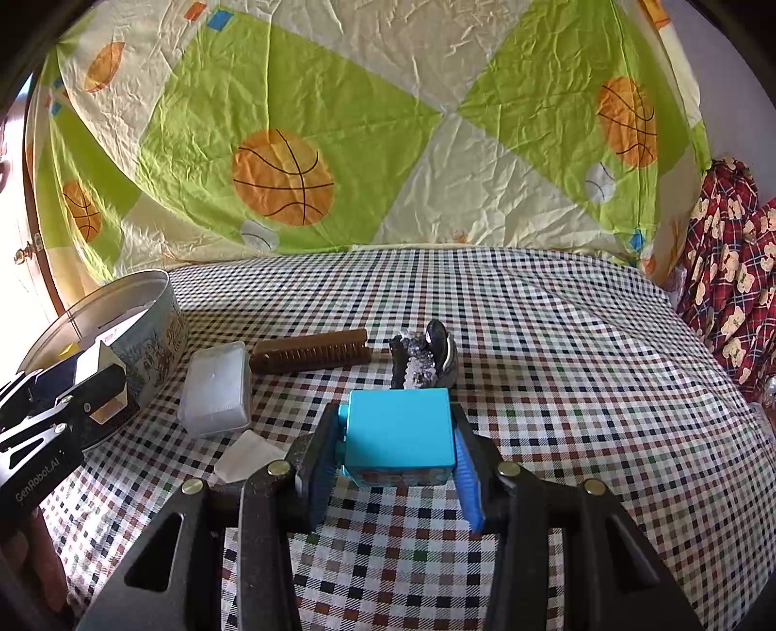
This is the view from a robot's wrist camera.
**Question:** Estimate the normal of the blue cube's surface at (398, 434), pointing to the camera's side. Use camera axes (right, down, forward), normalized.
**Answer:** x=-0.05, y=-0.73, z=-0.68

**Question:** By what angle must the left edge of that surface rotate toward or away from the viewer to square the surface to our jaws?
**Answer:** turn it toward the viewer by 3°

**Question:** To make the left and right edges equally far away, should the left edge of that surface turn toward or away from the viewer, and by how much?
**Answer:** turn it toward the viewer by 2°

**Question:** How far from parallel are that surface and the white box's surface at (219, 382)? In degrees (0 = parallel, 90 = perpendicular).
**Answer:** 10°

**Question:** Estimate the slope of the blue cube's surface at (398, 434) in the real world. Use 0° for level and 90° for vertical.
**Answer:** 11°

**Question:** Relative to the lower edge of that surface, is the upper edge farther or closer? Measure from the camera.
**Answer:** farther

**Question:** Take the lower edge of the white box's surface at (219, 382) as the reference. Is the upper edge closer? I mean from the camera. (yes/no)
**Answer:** no

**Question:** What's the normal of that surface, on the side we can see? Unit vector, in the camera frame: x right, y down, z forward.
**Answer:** x=0.03, y=-0.83, z=-0.56

